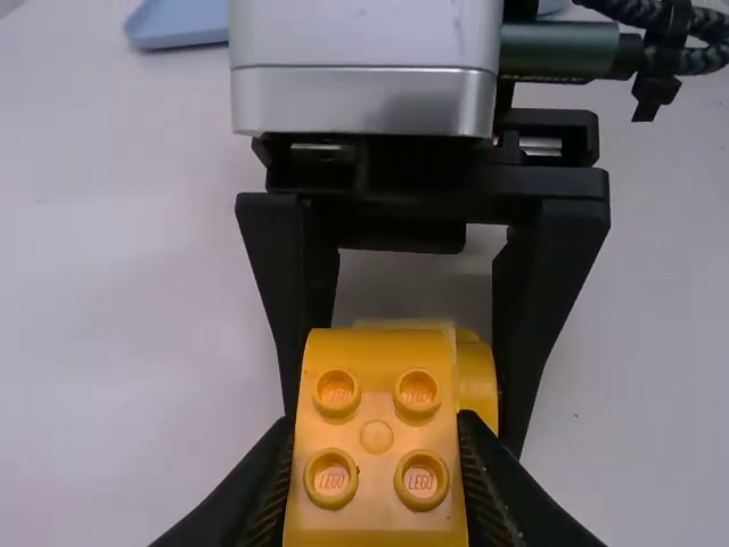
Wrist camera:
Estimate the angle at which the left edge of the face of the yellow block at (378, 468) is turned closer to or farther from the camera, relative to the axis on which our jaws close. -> Closer by 1°
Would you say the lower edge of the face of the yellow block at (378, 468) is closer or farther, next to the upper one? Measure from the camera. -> Closer
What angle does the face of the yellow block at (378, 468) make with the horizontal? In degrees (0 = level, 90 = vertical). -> 9°
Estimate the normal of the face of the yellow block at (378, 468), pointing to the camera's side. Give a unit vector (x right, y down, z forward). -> [-0.01, -0.54, -0.84]
